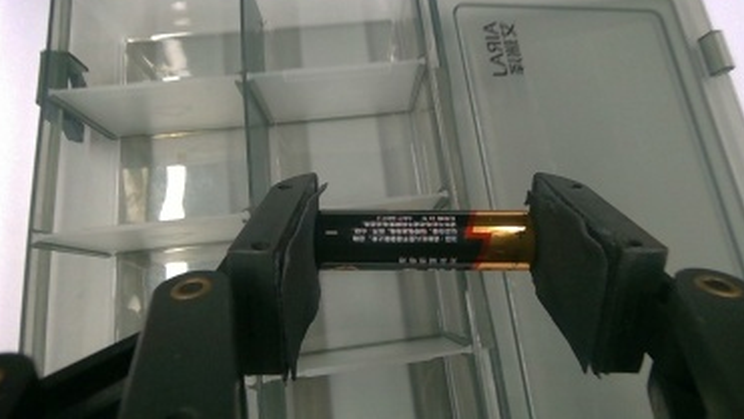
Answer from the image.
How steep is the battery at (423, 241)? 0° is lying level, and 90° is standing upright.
6 deg
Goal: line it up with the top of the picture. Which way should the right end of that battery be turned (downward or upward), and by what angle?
0 deg
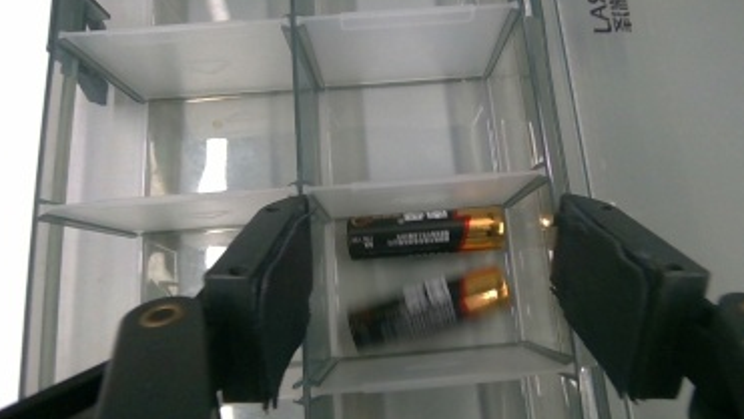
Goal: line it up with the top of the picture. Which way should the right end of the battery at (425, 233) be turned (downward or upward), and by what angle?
turn it downward by 5 deg
